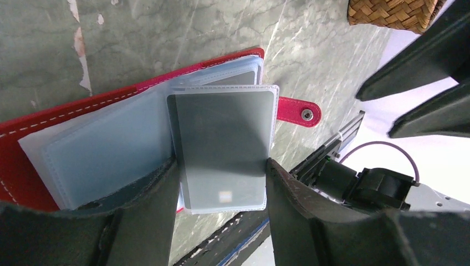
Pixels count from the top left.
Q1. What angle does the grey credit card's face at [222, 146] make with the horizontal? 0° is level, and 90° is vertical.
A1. 49°

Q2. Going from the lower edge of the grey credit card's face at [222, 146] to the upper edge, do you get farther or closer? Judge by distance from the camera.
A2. closer

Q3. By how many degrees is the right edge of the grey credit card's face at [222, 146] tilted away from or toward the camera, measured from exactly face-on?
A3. 3° toward

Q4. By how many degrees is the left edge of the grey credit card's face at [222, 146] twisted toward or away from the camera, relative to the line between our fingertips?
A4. 0°

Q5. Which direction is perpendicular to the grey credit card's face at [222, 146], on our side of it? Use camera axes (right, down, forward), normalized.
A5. x=0.00, y=0.49, z=-0.87

